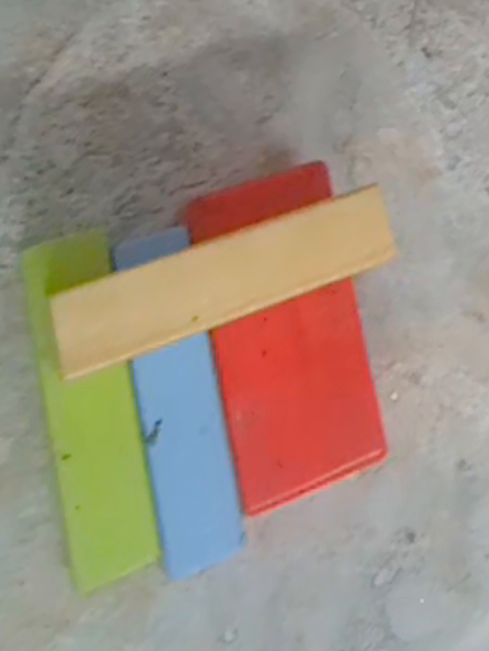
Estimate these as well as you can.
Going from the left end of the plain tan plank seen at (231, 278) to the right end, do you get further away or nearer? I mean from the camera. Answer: further away
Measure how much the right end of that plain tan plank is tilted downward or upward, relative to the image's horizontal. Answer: up by 21°
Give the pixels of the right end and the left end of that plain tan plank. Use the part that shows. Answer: (388, 218) and (56, 344)
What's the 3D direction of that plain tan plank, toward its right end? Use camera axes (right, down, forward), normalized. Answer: (0.94, -0.30, 0.15)
